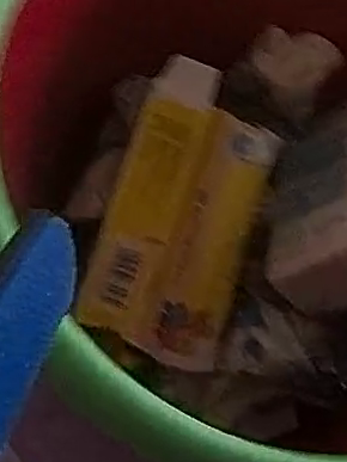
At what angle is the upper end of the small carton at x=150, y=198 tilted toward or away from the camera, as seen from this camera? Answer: Toward by 7 deg.
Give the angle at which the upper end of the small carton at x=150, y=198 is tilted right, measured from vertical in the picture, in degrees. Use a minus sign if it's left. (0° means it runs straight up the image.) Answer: 18
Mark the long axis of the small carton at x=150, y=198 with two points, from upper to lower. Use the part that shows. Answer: x=196, y=62 and x=108, y=334
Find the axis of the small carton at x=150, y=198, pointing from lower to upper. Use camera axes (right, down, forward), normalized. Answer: x=0.31, y=-0.94, z=-0.15
